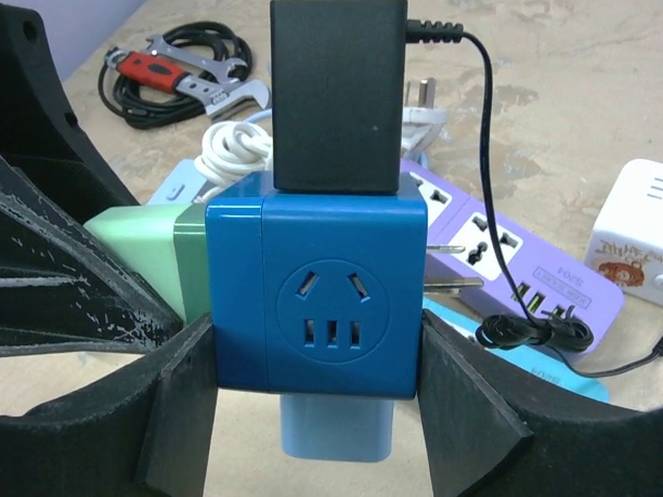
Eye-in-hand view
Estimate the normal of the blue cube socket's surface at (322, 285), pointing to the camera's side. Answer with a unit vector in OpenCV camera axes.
x=-0.05, y=0.20, z=-0.98

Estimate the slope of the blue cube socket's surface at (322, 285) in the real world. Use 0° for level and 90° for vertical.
47 deg

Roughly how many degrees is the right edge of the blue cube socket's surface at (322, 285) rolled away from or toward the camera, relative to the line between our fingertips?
toward by 4 deg

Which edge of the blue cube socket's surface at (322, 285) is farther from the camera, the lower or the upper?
lower

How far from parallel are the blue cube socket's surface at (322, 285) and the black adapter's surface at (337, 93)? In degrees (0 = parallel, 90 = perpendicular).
2 deg

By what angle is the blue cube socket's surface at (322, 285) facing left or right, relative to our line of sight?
left by 4 deg

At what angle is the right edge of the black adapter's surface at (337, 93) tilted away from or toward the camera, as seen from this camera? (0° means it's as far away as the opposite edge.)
toward by 1 deg

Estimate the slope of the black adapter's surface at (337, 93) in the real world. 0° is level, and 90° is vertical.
49 deg

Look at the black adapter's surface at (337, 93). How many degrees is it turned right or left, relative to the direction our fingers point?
left by 4 deg

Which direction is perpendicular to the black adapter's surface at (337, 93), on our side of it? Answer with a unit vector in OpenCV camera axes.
x=-0.04, y=0.24, z=-0.97

